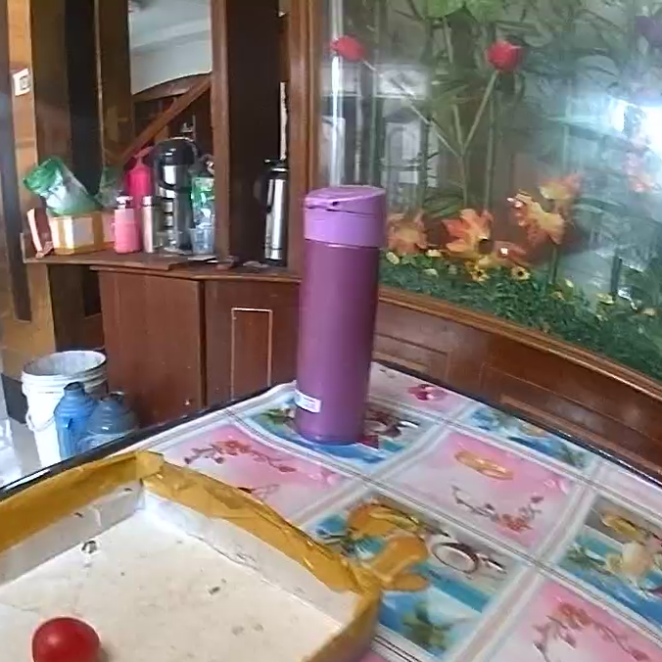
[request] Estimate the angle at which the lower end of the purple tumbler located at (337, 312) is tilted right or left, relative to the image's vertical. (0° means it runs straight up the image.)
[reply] left by 4 deg
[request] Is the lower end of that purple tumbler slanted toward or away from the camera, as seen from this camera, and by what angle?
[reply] away by 12 deg
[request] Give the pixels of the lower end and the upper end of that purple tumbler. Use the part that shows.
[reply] (325, 443) and (344, 183)
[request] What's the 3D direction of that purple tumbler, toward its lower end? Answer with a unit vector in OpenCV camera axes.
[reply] [-0.09, 0.97, 0.22]
